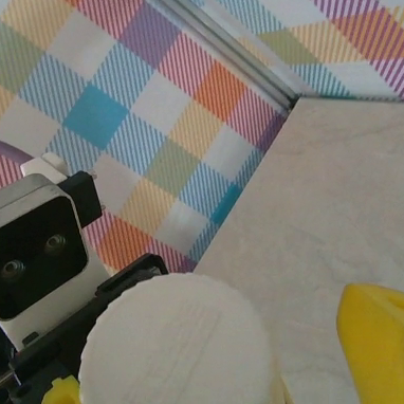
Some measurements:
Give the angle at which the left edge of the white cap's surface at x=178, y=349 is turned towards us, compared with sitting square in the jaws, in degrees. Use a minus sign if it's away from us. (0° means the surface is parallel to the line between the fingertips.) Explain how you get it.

Normal (right, down, forward): (-0.12, -0.69, -0.71)
Line between the fingertips: (0.99, -0.02, 0.10)
Result: -10

